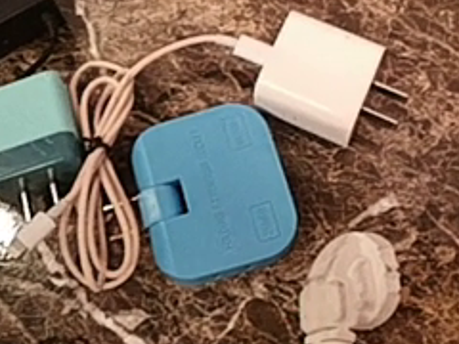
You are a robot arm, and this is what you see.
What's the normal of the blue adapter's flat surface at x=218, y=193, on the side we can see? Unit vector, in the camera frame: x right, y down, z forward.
x=-0.04, y=-0.33, z=-0.94
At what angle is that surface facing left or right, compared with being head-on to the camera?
left by 3 deg
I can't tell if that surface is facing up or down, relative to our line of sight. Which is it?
up
